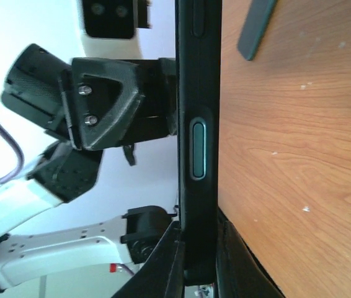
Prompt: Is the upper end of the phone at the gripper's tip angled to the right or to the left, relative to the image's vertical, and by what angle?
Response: To the left by 1 degree.

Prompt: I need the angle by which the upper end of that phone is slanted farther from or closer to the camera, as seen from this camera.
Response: Closer to the camera by 17 degrees.

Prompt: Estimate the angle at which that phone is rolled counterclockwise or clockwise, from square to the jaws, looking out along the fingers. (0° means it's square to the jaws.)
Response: 0 degrees.

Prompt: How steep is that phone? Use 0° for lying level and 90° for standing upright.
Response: 11 degrees.

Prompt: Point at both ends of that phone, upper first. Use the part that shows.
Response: (196,0) and (199,285)

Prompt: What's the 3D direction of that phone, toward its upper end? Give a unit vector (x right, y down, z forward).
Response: [-0.03, -0.97, -0.24]

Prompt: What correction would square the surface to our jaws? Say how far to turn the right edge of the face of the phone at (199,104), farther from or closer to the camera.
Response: Turn it closer to the camera by 10 degrees.

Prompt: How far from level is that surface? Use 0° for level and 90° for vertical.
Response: 84 degrees.

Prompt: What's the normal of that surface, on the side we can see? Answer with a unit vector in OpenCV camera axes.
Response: [0.06, 0.25, -0.97]

